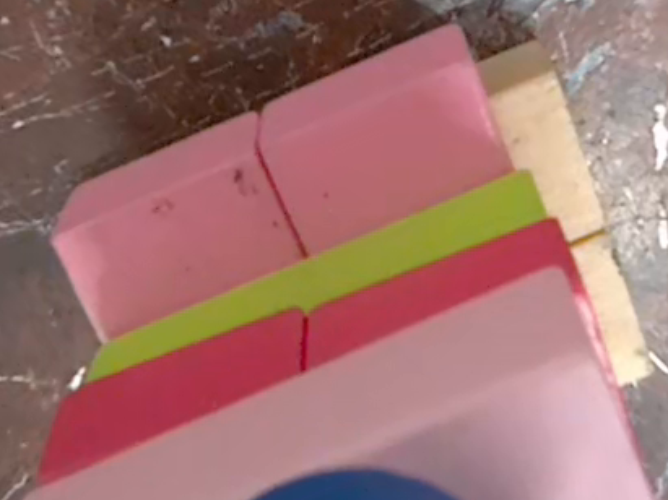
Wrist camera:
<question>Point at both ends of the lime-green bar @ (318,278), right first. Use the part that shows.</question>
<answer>(540,194) and (87,366)</answer>
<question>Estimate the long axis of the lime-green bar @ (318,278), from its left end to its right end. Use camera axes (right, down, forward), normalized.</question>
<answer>(0.91, -0.32, -0.27)</answer>
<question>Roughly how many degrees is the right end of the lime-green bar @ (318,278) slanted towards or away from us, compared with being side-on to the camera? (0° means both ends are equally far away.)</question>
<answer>18° towards</answer>
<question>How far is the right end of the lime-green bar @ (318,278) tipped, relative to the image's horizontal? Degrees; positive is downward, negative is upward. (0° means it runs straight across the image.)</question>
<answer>-21</answer>
